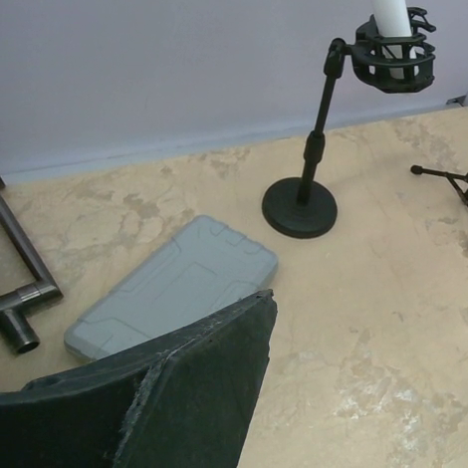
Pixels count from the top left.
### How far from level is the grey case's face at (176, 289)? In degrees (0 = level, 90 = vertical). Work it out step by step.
Normal (right, down, forward): x=0.05, y=-0.59, z=-0.81
Up: x=0.04, y=-0.59, z=-0.81
Result: 1 degree

